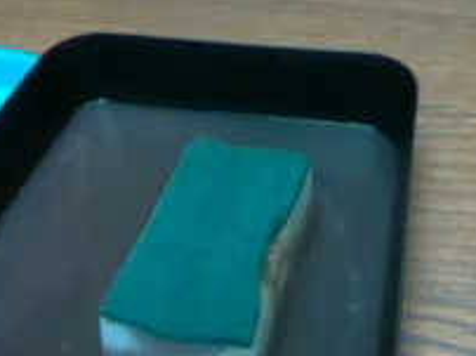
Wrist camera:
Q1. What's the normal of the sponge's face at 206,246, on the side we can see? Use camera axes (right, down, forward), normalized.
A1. (-0.08, -0.73, -0.68)

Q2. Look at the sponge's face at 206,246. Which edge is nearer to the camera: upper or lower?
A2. lower

